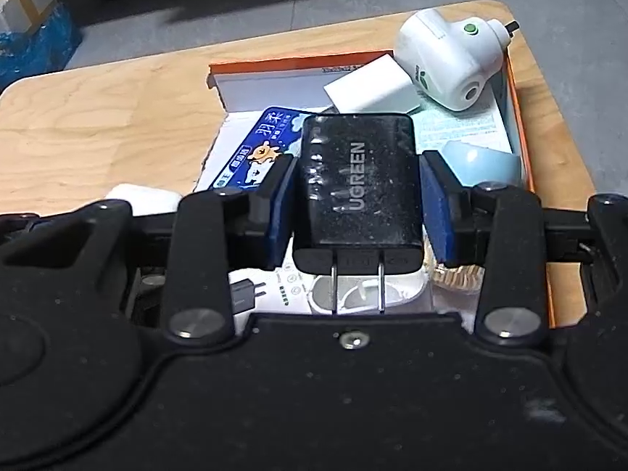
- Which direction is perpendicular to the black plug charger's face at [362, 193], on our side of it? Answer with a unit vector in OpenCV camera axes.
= [-0.05, -0.47, -0.88]
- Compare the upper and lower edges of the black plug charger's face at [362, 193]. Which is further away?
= The upper edge
